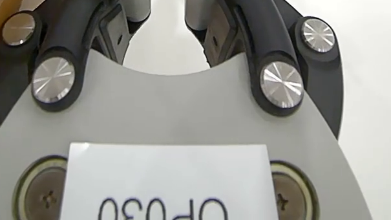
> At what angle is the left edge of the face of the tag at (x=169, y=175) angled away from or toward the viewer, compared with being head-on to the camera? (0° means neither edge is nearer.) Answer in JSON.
{"direction": "none", "degrees": 0}
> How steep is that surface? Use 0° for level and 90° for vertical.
25°
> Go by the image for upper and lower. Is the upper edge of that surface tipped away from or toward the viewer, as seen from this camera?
Away
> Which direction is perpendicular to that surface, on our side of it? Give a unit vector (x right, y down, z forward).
x=0.06, y=-0.33, z=-0.94
